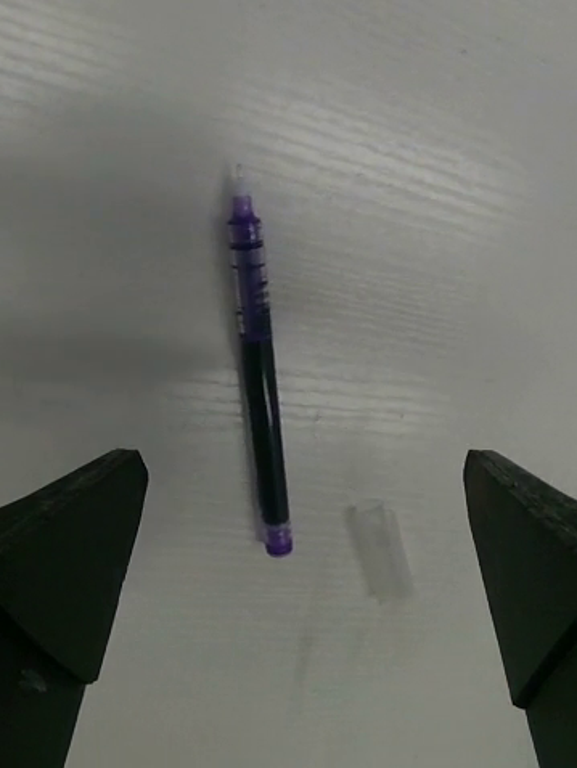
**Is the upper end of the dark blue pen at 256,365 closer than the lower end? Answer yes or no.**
Yes.

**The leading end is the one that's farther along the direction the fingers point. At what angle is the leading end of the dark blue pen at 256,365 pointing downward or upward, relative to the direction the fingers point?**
61 degrees upward.

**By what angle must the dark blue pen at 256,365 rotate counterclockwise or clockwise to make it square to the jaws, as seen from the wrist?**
Turn it 3 degrees clockwise.

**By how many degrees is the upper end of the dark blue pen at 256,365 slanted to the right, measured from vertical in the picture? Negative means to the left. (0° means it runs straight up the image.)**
-6

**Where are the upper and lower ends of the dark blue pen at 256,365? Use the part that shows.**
237,166 and 276,557

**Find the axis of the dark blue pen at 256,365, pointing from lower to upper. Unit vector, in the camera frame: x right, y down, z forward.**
[-0.07, -0.93, -0.35]

